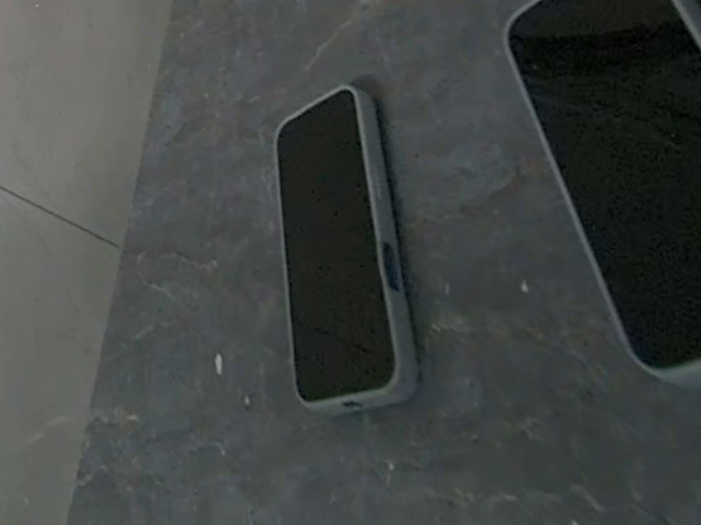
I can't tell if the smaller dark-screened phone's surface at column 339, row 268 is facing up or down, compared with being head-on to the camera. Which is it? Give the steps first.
Normal (right, down, forward): [-0.77, -0.27, -0.58]
Result: Up
